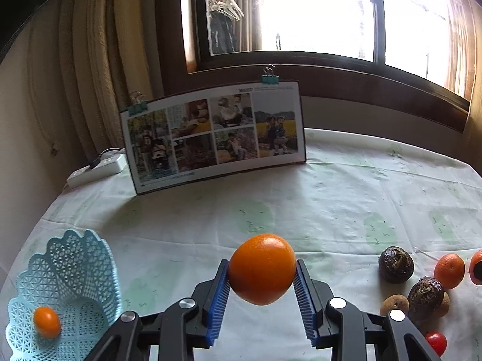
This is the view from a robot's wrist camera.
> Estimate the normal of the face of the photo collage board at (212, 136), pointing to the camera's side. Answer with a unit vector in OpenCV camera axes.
x=0.13, y=0.23, z=-0.96
